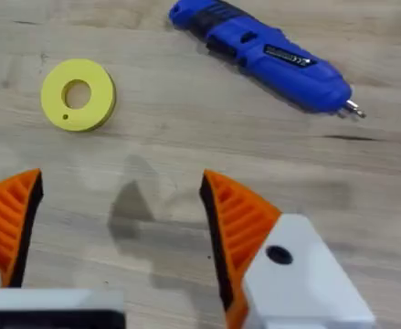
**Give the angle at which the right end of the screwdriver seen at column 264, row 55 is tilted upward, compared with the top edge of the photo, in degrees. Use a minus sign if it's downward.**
-30

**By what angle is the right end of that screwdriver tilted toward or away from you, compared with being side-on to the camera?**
4 deg toward

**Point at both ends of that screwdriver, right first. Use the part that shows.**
column 367, row 114 and column 174, row 3

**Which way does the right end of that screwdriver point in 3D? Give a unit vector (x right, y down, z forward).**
(0.81, 0.59, -0.04)

